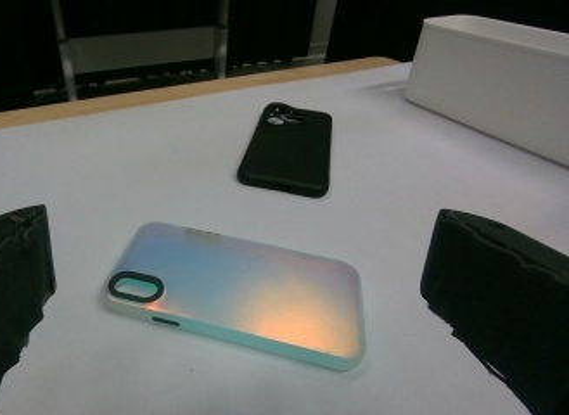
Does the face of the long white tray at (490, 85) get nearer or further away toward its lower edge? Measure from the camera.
further away
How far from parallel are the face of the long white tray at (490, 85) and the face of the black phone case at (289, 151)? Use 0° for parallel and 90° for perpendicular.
86°
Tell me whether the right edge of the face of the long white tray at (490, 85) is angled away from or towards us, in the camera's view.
towards
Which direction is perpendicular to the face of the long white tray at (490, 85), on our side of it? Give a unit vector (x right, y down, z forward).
[-0.79, 0.31, -0.53]
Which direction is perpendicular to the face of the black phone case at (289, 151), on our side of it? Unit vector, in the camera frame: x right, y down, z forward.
[0.17, -0.79, -0.59]
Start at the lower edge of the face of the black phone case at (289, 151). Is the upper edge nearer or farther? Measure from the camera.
farther
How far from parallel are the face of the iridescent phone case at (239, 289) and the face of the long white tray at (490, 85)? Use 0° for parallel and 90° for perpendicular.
86°
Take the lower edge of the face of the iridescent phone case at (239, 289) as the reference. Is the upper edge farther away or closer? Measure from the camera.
farther away
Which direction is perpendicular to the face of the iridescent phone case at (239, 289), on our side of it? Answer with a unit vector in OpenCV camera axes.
[0.18, -0.80, -0.58]
